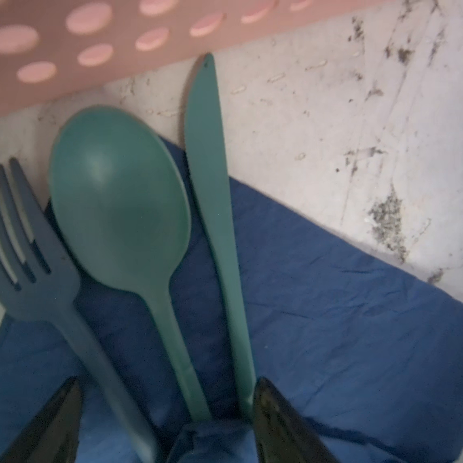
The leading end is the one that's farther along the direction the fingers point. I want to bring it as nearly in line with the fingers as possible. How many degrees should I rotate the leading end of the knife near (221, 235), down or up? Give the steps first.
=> Ends: upper (188, 60); lower (254, 415)
Axis, lower to upper (right, down, forward): (-0.19, -0.97, -0.12)
Fingers: (-0.21, -0.43, 0.88)
Result: Turn it down by 69 deg
